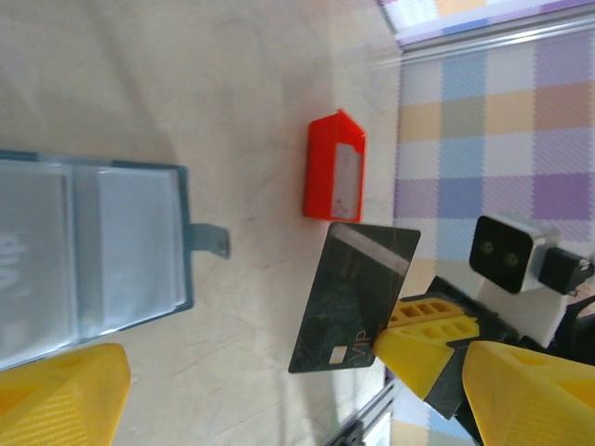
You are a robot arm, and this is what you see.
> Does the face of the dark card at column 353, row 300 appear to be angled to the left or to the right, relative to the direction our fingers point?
To the right.
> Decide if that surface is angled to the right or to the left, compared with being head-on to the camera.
To the right.
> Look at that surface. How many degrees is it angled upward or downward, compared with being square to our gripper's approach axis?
Upward by 1°.
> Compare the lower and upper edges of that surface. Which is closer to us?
The upper edge.
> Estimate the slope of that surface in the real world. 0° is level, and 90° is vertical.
43°.
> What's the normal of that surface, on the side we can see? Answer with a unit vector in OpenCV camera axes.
[0.35, 0.39, -0.85]
